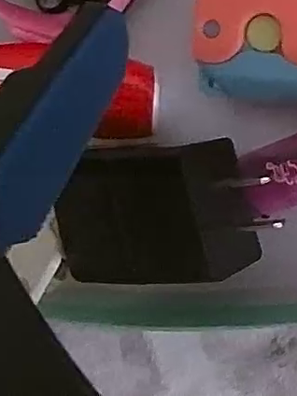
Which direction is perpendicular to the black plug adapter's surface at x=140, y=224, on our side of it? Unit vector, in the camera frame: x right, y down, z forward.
x=-0.56, y=0.20, z=-0.80

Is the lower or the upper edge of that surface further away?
Lower

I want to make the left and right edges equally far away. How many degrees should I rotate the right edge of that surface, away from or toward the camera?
Turn it away from the camera by 36 deg

